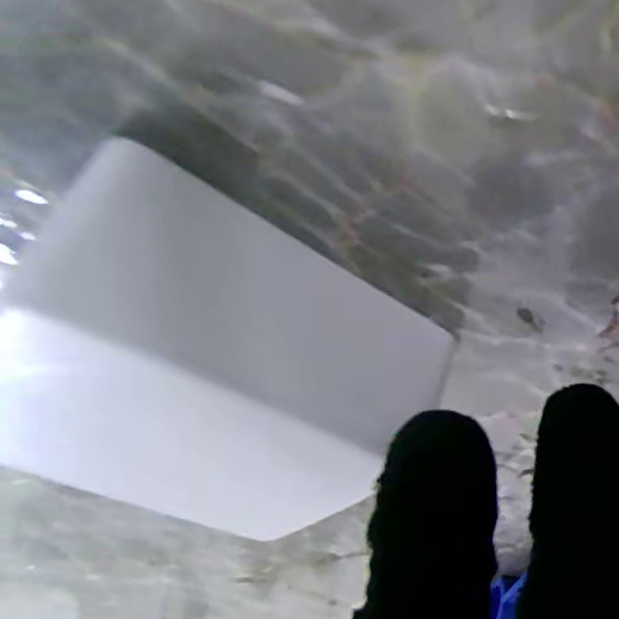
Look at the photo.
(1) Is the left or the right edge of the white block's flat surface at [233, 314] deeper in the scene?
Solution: The right edge
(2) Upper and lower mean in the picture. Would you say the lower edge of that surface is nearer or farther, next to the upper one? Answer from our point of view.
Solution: Nearer
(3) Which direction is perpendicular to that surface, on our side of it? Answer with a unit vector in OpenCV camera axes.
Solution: x=0.40, y=-0.32, z=-0.86
